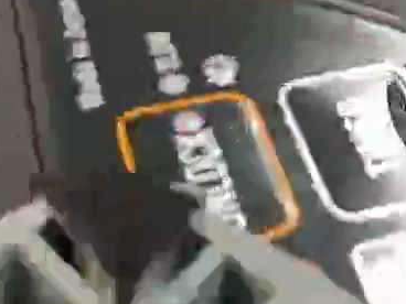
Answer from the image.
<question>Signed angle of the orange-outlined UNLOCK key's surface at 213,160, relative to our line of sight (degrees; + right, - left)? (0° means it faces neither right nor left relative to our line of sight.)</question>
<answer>2</answer>
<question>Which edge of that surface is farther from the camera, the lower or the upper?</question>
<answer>upper</answer>
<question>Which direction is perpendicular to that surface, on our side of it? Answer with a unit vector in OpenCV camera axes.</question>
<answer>(0.02, -0.62, -0.78)</answer>
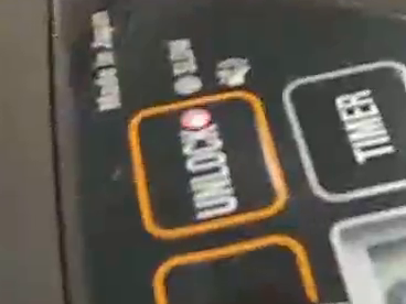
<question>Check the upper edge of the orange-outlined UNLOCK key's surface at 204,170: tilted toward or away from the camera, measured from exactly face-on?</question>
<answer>away</answer>
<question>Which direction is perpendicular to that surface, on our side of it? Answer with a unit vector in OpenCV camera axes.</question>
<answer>(-0.16, -0.65, -0.74)</answer>
